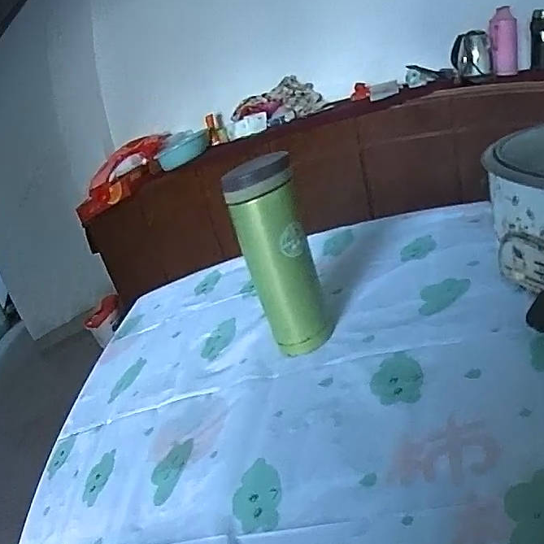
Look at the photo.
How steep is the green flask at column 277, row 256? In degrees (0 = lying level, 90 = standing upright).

89 degrees.

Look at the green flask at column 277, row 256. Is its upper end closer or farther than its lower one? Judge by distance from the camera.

Closer.

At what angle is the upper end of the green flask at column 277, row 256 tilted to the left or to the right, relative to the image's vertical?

18 degrees to the left.

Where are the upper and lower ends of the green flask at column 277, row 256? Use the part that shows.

column 249, row 160 and column 313, row 351

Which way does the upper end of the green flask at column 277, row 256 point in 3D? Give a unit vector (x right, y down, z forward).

(-0.36, -0.85, -0.39)

